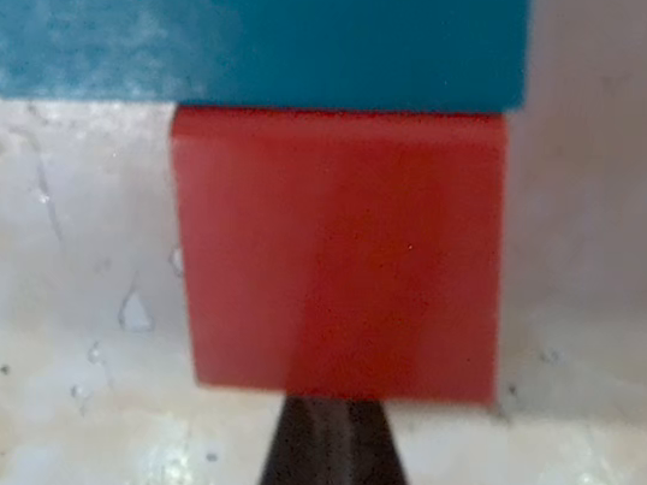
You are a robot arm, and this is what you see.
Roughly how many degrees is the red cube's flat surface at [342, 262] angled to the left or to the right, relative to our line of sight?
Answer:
Left by 7 degrees.
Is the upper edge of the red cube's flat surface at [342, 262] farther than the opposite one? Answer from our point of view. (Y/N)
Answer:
N
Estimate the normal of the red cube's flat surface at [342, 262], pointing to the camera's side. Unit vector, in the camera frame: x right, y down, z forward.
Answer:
(-0.11, 0.62, -0.78)
